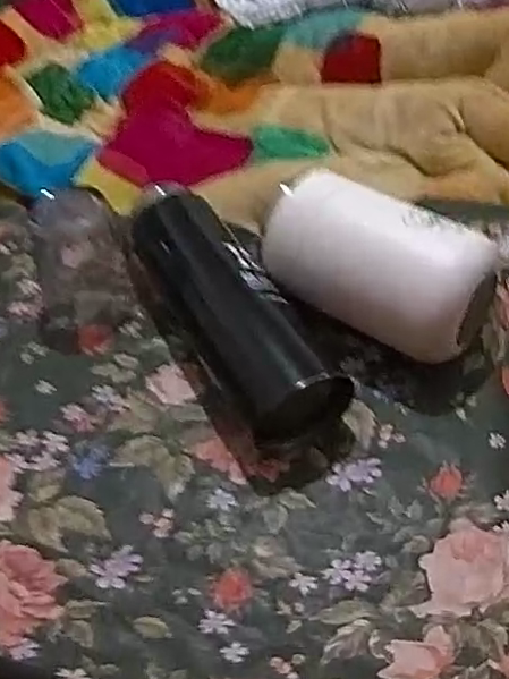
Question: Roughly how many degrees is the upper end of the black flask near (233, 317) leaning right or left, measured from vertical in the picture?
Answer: 35 deg left

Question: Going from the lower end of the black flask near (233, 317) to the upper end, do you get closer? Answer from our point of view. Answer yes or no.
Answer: No

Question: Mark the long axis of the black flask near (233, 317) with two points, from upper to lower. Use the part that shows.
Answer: (151, 197) and (317, 434)

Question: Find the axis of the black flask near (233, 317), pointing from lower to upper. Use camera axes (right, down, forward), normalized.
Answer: (-0.46, -0.66, 0.60)

